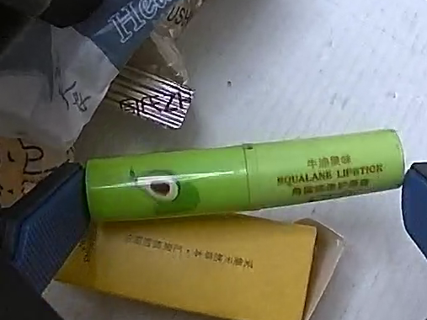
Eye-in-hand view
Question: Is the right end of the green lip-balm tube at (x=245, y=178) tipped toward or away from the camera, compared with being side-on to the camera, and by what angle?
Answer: 3 degrees away

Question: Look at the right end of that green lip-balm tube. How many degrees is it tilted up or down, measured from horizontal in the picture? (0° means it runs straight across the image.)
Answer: 7 degrees up

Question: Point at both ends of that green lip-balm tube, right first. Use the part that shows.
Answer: (x=403, y=155) and (x=86, y=195)

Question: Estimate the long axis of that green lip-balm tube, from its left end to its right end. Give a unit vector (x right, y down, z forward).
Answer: x=0.99, y=-0.12, z=0.00

